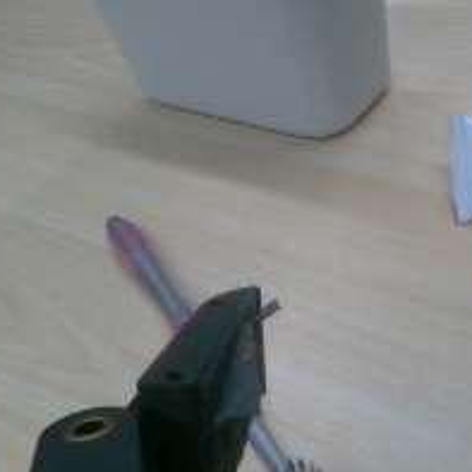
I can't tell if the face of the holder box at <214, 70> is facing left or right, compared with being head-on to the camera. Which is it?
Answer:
left
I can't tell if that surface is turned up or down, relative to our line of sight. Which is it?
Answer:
down
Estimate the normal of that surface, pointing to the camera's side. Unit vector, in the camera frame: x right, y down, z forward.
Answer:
[-0.61, 0.66, -0.43]
